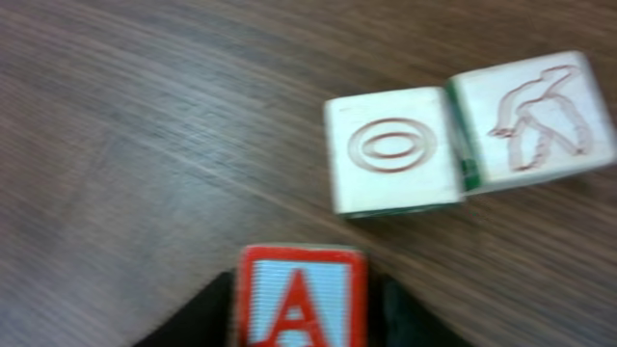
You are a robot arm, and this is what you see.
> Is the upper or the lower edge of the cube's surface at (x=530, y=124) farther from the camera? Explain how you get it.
Normal (right, down, forward): [-0.11, -0.18, -0.98]
Result: the upper edge
